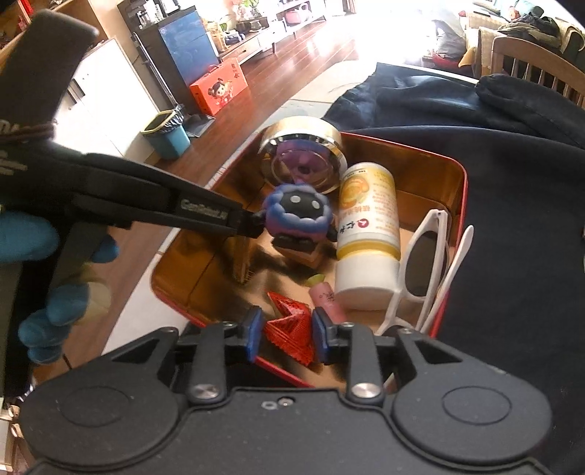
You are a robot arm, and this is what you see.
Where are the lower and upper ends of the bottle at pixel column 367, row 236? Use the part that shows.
column 365, row 310 and column 365, row 162
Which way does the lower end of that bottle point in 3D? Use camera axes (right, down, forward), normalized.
(-0.14, 0.86, -0.49)
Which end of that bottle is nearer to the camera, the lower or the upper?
lower
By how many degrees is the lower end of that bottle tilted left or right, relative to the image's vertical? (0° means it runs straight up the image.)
0 degrees
